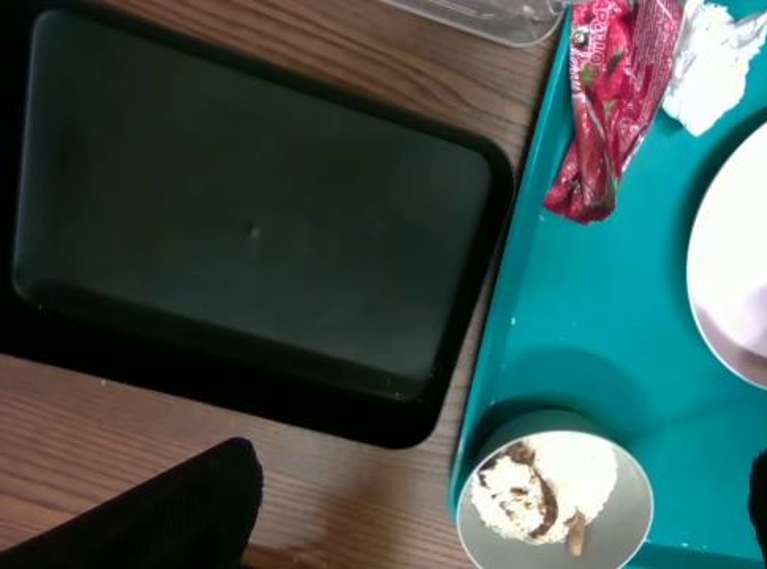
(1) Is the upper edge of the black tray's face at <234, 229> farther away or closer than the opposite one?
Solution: closer
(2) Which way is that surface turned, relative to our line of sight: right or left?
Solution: left
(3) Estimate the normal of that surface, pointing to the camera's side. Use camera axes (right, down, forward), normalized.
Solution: [-0.16, 0.29, -0.94]
